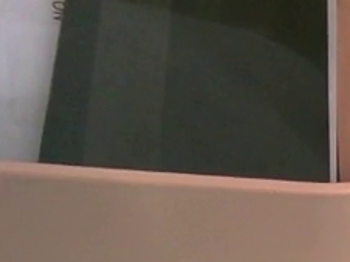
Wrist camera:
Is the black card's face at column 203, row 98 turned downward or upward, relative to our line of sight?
Up
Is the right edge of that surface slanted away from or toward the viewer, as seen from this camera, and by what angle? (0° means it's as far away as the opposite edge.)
Away by 7°
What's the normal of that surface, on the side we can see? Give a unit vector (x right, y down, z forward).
[0.05, -0.65, -0.76]
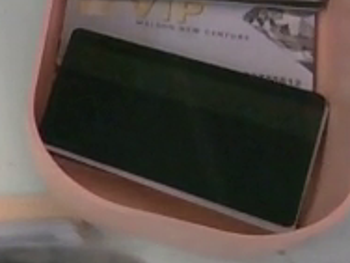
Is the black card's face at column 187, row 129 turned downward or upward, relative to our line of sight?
Up
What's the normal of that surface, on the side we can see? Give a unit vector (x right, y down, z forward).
[0.18, -0.33, -0.93]
